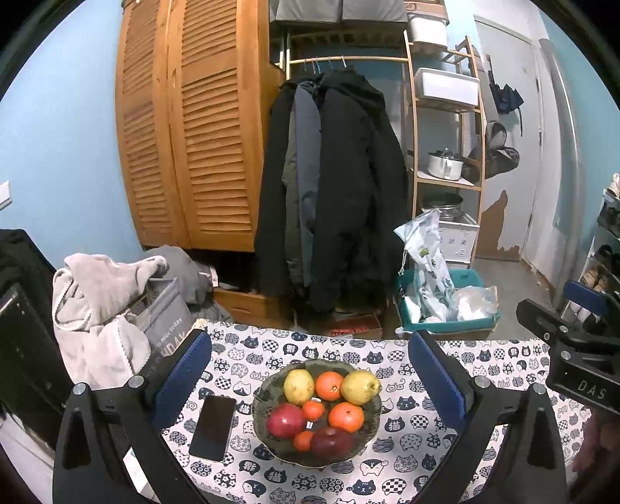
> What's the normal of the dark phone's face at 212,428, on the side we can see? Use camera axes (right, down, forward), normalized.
[-0.01, -0.91, -0.41]
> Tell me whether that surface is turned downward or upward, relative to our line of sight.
Up
